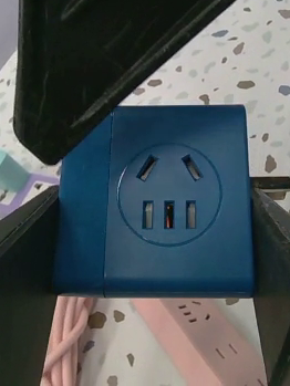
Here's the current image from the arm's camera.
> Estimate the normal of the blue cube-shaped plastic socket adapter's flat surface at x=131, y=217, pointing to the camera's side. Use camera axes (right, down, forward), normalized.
x=-0.13, y=-0.20, z=-0.97
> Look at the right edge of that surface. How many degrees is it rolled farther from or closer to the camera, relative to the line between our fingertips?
4° closer.
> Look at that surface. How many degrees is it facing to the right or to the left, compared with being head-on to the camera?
10° left.
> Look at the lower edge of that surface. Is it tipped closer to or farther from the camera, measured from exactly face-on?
Closer.
